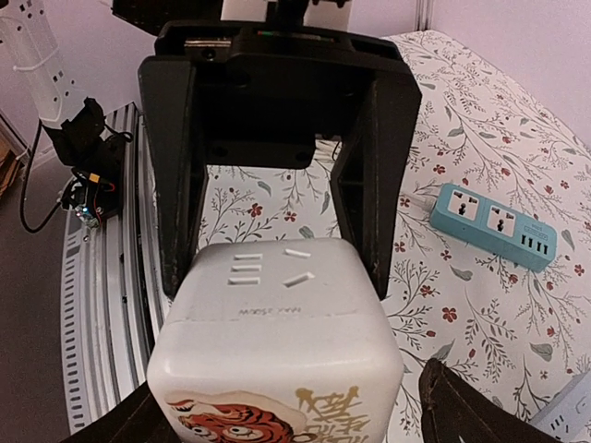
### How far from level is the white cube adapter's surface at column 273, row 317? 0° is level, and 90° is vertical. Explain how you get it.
Normal (right, down, forward): [-0.02, -0.90, -0.43]
Up: [-0.12, -0.55, -0.83]
Result: 32°.

